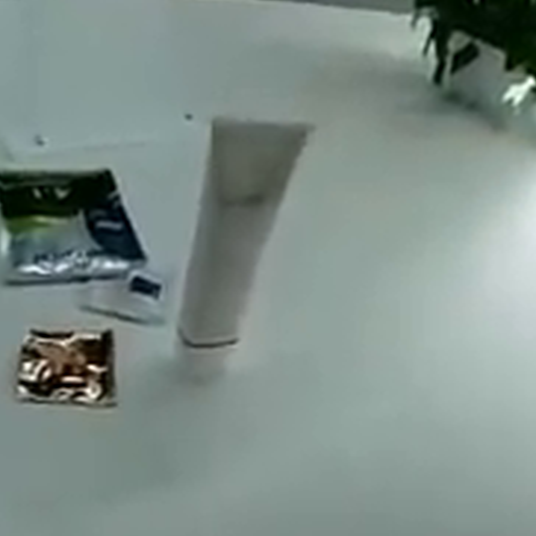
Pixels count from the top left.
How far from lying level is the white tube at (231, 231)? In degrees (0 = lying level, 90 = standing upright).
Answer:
88°.
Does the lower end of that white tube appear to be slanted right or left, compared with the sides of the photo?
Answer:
Left.
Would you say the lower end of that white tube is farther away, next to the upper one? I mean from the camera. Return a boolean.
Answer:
True
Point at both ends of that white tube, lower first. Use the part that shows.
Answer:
(202, 351) and (261, 112)
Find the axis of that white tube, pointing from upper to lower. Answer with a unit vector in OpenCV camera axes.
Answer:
[-0.23, 0.80, 0.55]
